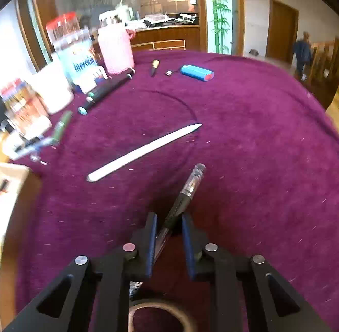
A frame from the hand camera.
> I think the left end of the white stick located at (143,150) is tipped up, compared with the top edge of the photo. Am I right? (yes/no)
No
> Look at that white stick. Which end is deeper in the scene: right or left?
Right
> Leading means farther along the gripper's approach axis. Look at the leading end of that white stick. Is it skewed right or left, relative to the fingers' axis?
Right
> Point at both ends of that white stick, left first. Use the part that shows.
(87,180) and (201,124)
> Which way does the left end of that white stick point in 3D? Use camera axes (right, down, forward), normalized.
(-0.86, 0.45, -0.25)
